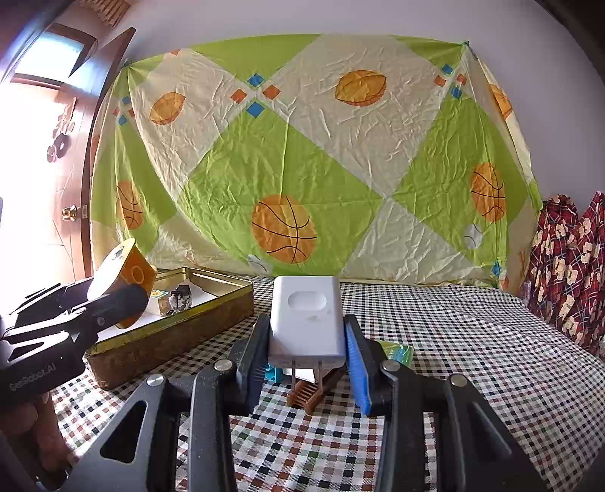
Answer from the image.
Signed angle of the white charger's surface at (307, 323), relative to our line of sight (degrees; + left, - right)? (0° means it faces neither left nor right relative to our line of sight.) -1
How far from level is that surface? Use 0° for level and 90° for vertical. 37°
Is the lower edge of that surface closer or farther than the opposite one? Closer
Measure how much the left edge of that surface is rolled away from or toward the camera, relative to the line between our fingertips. 0°
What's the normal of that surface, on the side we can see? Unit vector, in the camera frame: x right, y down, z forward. (0.00, -0.71, -0.70)
